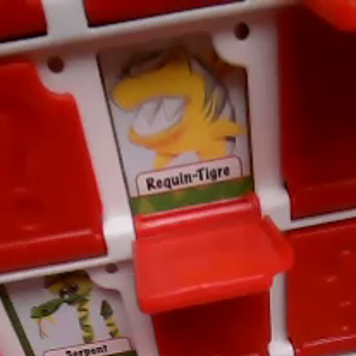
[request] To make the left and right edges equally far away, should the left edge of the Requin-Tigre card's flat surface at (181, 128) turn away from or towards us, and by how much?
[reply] Turn it 6 degrees away from us.
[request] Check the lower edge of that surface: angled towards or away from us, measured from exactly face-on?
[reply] Away.
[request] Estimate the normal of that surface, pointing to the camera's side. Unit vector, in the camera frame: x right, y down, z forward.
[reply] [0.10, 0.40, -0.91]
